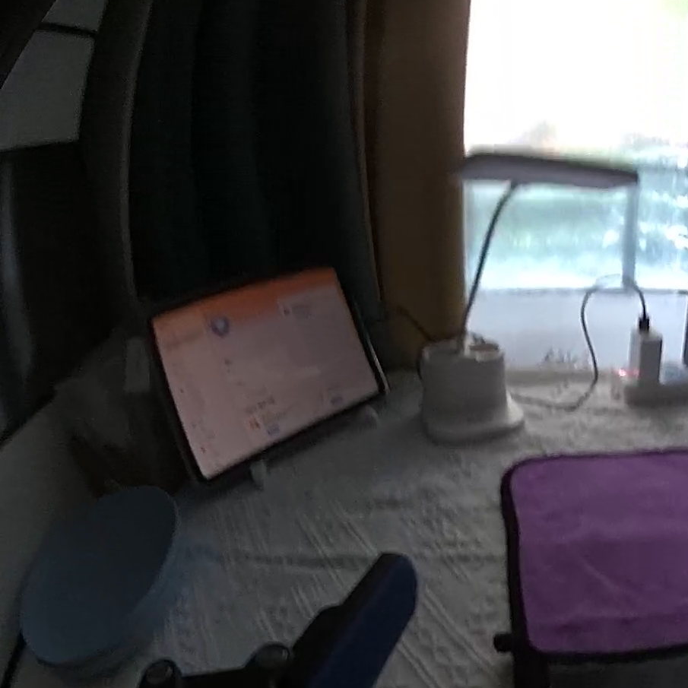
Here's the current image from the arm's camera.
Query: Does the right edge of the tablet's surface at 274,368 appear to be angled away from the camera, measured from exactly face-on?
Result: yes
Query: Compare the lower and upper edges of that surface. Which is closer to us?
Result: lower
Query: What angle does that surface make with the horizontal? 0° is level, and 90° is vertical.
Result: 63°
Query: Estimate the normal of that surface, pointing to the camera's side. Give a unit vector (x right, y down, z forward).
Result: (0.42, -0.30, -0.85)
